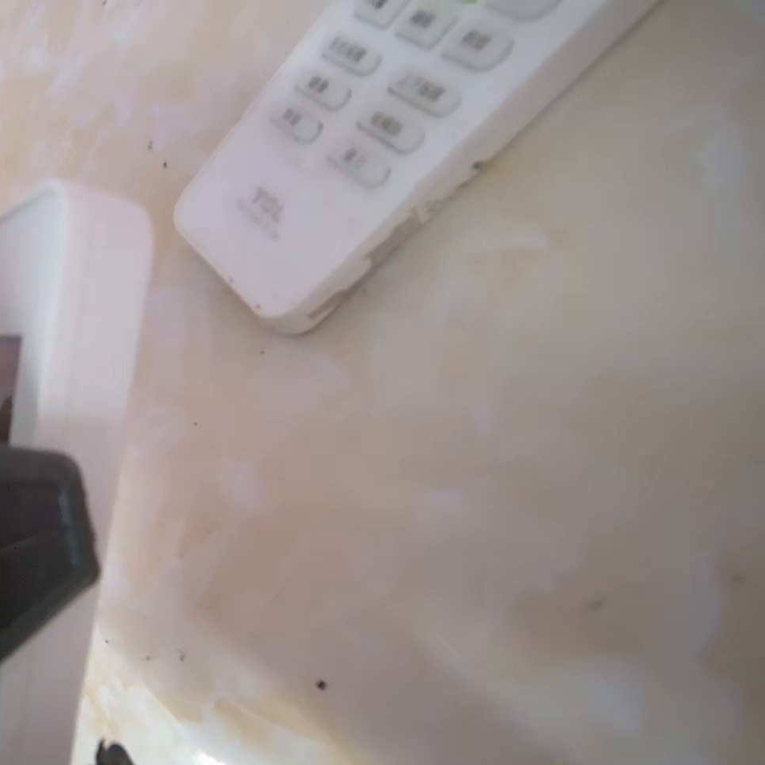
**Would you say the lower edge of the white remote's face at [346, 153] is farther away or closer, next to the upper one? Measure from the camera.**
Closer

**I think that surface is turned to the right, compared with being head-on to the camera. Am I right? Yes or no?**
No

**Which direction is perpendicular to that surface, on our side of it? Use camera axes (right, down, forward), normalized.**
(-0.23, -0.24, -0.94)

